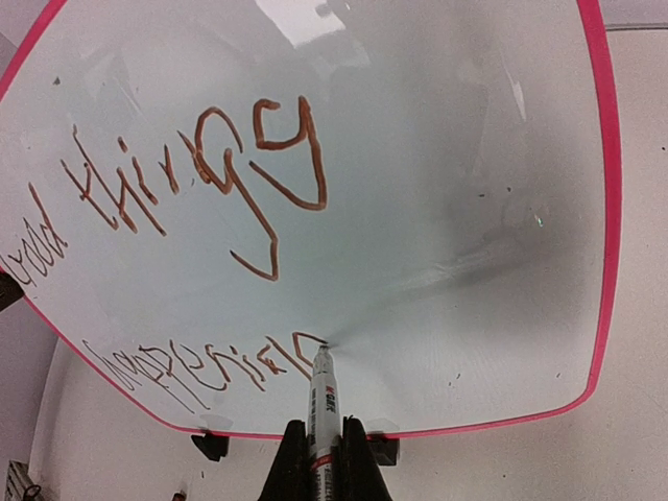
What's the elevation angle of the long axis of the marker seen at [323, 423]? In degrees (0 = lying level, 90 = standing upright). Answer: 45°
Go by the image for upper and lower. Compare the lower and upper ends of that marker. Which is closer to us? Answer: lower
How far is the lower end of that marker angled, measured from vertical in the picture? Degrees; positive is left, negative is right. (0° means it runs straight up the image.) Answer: 0
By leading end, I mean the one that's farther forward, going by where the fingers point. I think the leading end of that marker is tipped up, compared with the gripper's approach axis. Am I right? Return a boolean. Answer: false
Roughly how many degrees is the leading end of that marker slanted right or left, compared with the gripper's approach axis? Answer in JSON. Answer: {"direction": "none", "degrees": 0}
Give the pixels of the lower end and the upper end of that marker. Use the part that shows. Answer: [323, 500] and [324, 345]
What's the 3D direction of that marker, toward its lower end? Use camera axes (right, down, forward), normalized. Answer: x=0.03, y=0.10, z=-1.00
